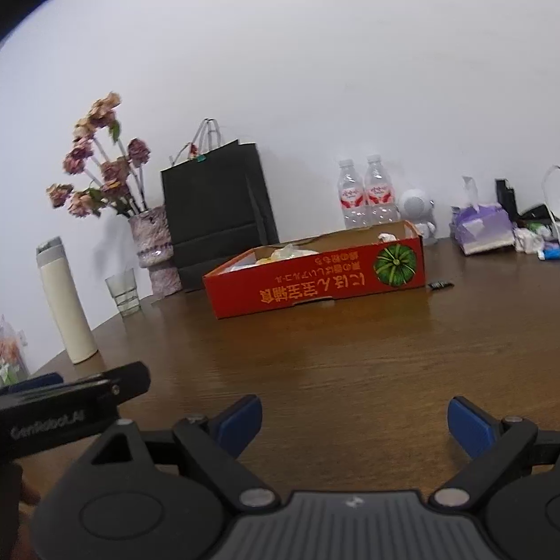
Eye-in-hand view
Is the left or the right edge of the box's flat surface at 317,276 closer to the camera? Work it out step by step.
Normal (right, down, forward): [-0.25, 0.32, -0.91]
Result: The right edge
